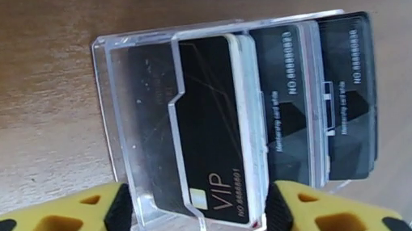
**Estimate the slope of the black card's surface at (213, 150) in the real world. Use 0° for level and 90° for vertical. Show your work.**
Normal (right, down, forward): (-0.43, 0.26, -0.86)
Up: (0.60, 0.13, -0.79)
Result: 63°

